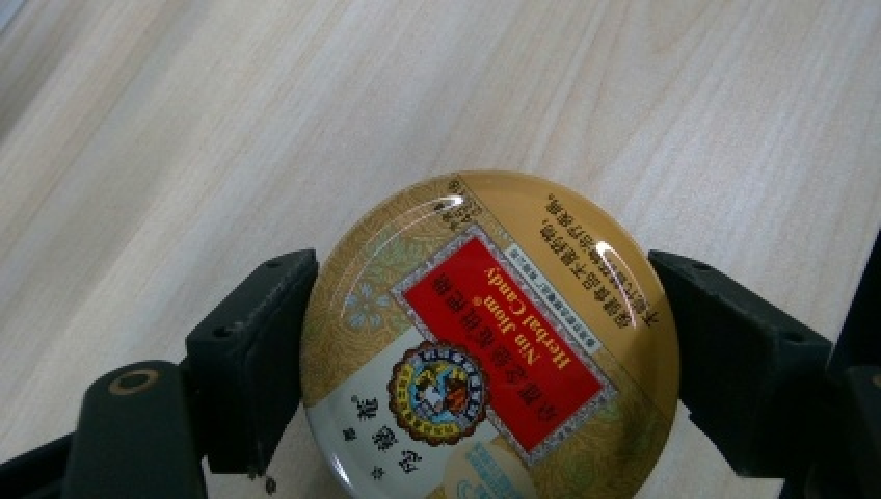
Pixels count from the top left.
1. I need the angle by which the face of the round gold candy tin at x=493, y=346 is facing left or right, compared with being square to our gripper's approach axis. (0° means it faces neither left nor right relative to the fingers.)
left by 2°
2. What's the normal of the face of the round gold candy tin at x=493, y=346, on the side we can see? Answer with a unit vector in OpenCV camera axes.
x=-0.02, y=-0.13, z=-0.99
